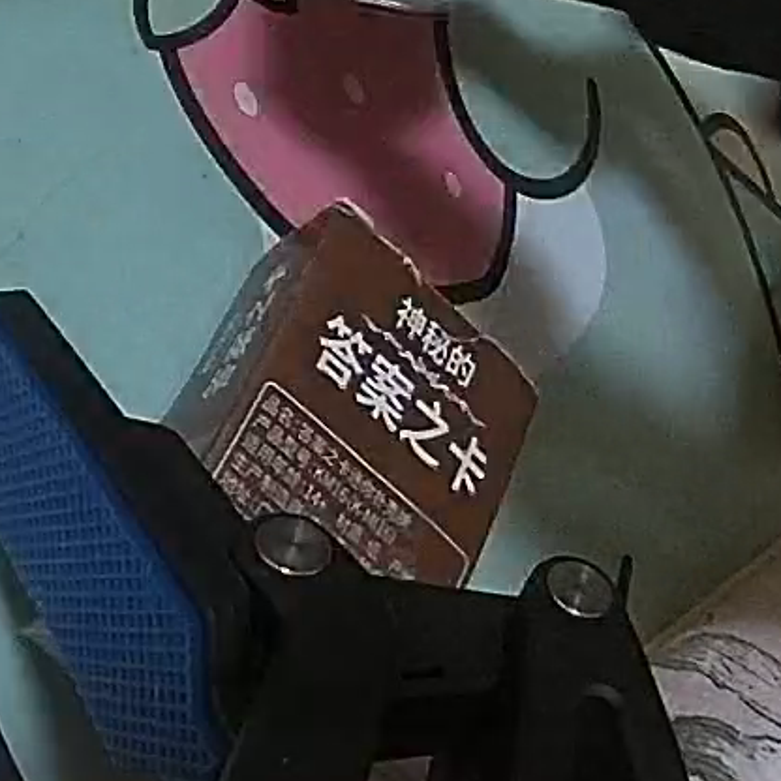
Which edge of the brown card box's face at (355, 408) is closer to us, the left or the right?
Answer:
left
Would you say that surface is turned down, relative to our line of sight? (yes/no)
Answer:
no
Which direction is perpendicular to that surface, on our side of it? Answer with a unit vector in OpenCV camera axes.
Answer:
x=0.65, y=-0.26, z=-0.72
